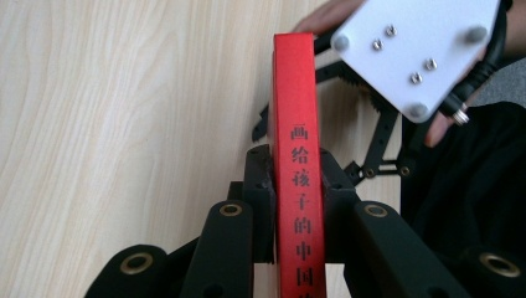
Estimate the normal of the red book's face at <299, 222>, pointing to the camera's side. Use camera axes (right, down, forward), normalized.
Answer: [0.02, -0.18, -0.98]
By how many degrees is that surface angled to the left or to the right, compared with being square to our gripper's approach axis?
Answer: 1 degree right.
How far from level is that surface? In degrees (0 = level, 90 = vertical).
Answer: 4 degrees.
